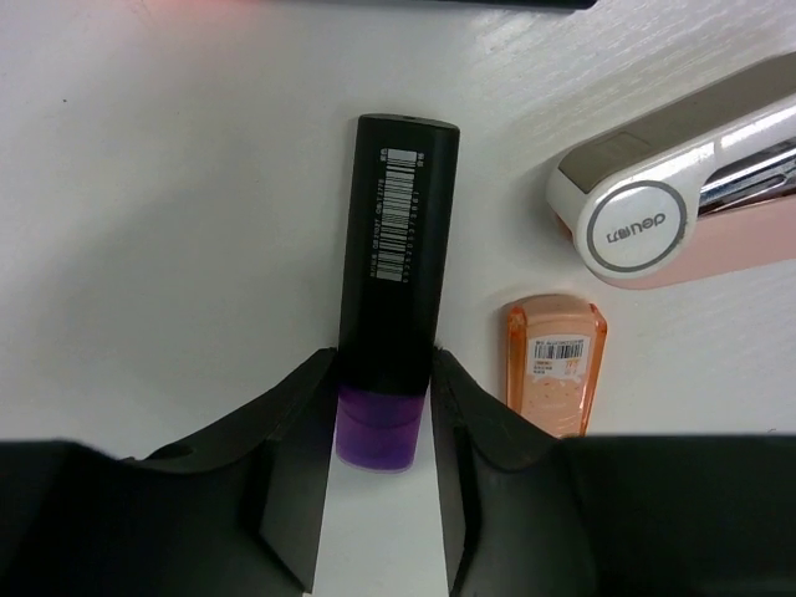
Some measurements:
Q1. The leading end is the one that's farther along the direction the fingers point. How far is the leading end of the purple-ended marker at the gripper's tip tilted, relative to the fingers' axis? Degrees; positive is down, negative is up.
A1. -64

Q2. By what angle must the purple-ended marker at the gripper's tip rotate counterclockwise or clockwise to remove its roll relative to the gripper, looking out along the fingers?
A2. turn it counterclockwise by 7 deg

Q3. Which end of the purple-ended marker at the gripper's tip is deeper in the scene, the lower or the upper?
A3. the lower end

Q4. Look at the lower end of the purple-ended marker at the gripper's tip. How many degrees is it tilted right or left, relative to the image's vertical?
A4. left by 6 deg

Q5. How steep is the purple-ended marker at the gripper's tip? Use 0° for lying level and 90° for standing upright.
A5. 4 deg

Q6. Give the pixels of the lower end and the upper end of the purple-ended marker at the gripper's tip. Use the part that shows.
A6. 374,469 and 409,116

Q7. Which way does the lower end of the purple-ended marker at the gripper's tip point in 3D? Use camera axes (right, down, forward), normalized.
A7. [-0.10, 0.91, 0.40]

